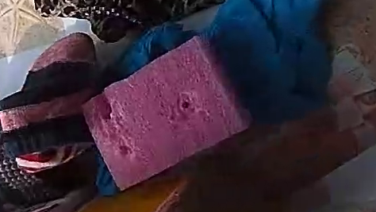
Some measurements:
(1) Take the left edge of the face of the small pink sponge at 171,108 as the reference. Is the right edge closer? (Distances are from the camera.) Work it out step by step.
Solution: Normal (right, down, forward): (-0.25, 0.28, -0.93)
Result: Yes
